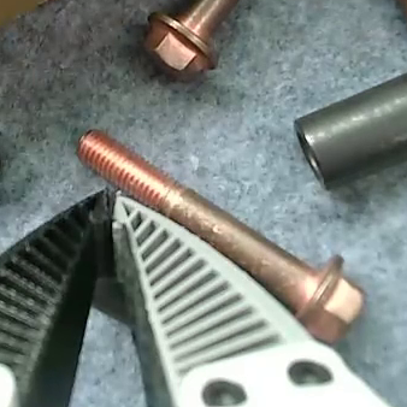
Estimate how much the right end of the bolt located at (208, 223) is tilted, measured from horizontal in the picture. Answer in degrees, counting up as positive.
-33
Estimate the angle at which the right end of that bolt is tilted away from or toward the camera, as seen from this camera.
Toward by 6°.
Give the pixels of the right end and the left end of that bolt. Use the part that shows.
(355, 320) and (80, 138)
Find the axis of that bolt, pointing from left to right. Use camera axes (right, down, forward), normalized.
(0.83, 0.54, -0.13)
